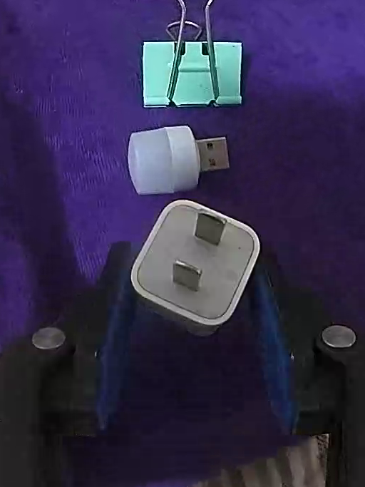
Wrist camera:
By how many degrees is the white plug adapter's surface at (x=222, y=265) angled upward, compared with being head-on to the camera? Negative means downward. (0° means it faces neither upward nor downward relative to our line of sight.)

11

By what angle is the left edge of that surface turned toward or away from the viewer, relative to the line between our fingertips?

Toward by 8 degrees

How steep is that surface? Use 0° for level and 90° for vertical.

7 degrees

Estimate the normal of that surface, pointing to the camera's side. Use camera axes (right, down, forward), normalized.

x=0.13, y=-0.23, z=-0.96

